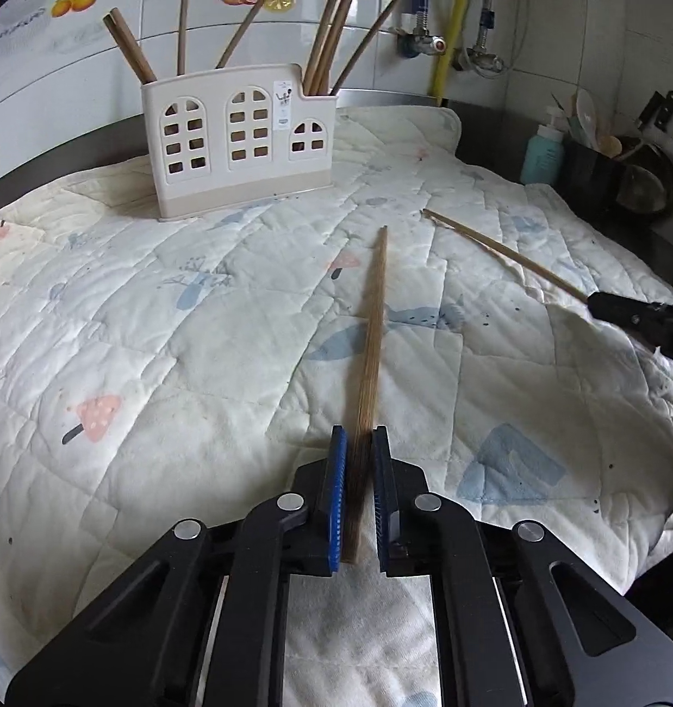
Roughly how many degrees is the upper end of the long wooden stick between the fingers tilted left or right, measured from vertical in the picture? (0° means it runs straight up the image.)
Right by 6 degrees
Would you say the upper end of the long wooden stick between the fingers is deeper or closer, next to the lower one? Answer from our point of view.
Deeper
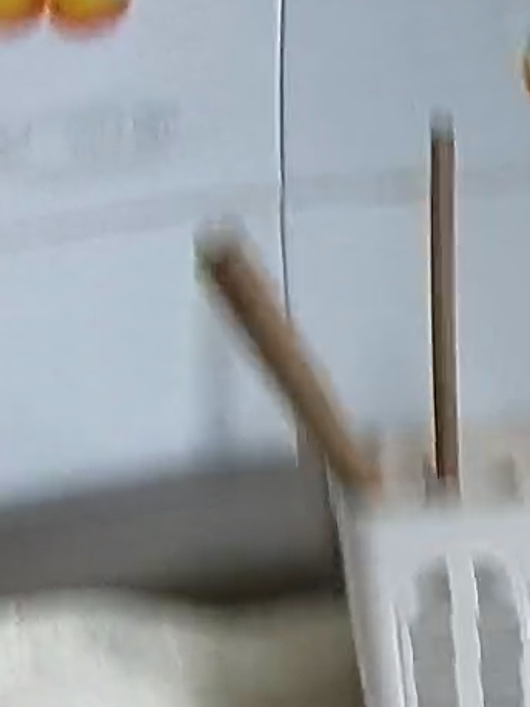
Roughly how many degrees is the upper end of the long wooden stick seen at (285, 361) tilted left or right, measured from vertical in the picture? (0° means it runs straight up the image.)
Left by 31 degrees
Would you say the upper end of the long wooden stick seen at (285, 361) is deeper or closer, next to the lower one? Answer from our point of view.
Closer
